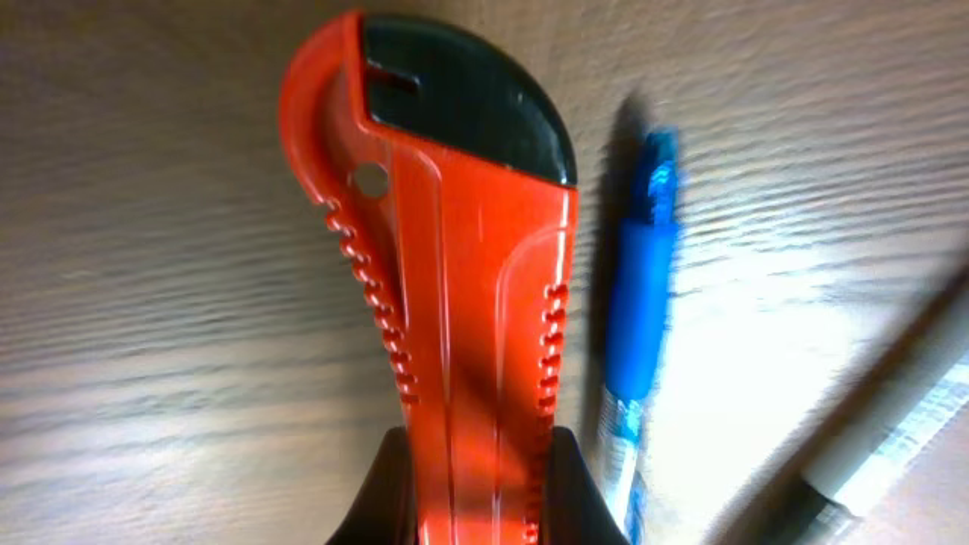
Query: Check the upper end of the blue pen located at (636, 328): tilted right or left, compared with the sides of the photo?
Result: Right
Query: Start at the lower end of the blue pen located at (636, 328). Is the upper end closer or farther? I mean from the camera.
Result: Closer
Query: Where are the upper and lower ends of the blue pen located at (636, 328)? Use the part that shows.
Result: (664, 129) and (606, 536)
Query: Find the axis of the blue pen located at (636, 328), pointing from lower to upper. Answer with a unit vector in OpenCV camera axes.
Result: (-0.02, -0.89, -0.46)
